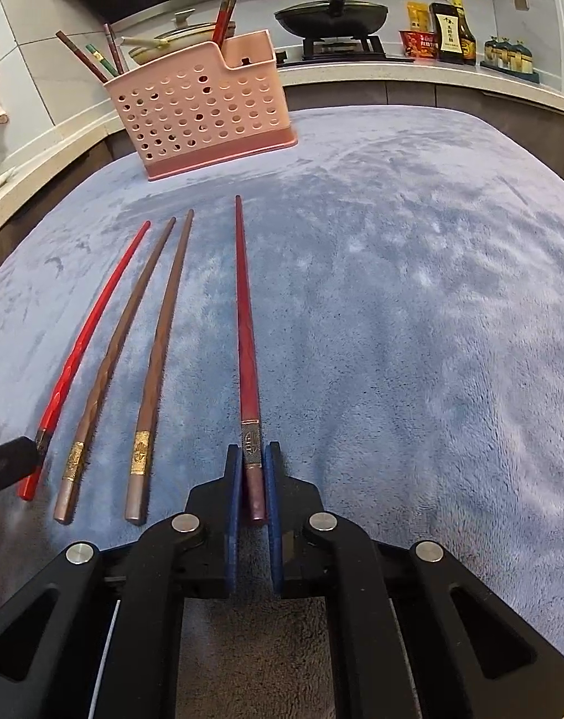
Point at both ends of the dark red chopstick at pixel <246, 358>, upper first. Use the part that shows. <238, 195> and <256, 522>
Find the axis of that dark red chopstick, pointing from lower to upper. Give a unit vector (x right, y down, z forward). [-0.11, -0.77, 0.63]
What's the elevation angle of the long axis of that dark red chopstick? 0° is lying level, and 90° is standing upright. 1°.
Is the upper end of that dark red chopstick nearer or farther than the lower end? Farther.
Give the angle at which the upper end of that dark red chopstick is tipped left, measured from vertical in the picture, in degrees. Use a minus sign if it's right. 3
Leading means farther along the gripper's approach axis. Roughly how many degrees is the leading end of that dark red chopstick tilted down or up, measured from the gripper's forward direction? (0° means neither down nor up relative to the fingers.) 38° up.
